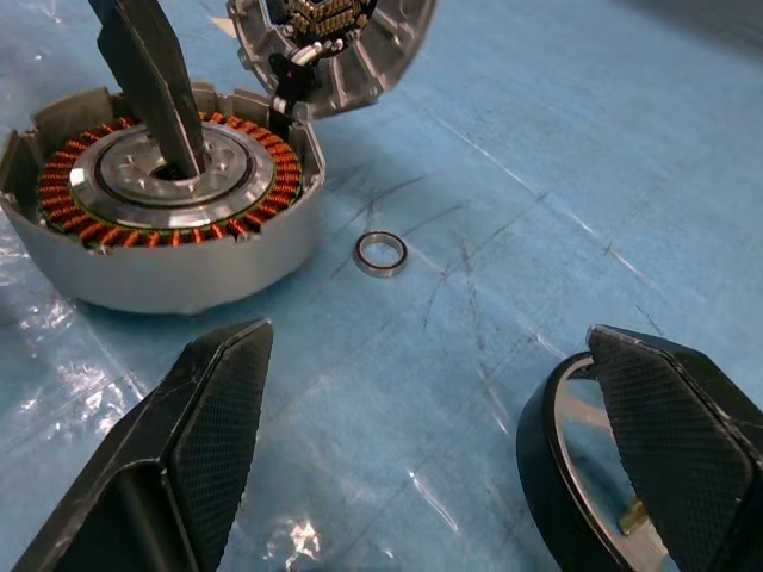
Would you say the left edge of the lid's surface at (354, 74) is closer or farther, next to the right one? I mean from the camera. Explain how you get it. Normal (right, down, forward): x=-0.63, y=0.31, z=-0.71
Result: farther
